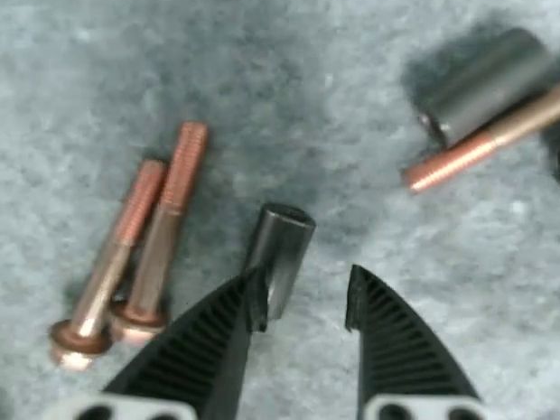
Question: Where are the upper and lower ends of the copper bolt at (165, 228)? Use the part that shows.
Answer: (198, 122) and (130, 342)

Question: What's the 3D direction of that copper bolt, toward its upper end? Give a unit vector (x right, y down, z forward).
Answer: [0.30, -0.95, -0.09]

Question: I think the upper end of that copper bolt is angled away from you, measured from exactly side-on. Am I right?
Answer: No

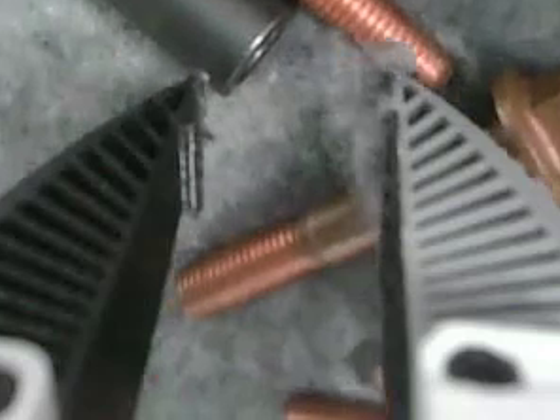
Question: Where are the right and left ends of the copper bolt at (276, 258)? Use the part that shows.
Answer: (371, 218) and (180, 299)

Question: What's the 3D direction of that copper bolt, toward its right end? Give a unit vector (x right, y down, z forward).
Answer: [0.85, -0.37, -0.38]

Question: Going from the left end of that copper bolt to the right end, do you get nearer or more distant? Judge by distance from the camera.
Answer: Nearer

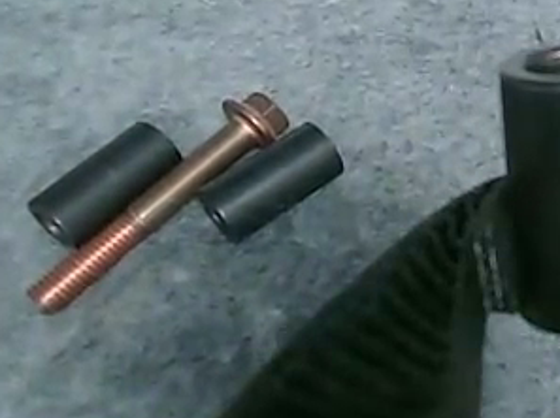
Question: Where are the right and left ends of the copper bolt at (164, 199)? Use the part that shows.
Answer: (275, 103) and (39, 308)

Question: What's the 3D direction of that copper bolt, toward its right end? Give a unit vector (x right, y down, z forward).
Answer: [0.69, -0.70, 0.18]

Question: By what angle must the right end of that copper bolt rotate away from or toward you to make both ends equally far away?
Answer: Turn it toward me by 7°

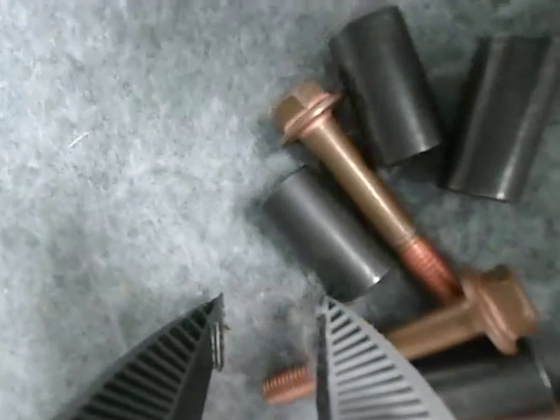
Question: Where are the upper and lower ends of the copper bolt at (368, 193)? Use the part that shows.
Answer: (289, 92) and (452, 299)

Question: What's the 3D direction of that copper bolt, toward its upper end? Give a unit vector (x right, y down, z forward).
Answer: [-0.62, -0.78, -0.05]

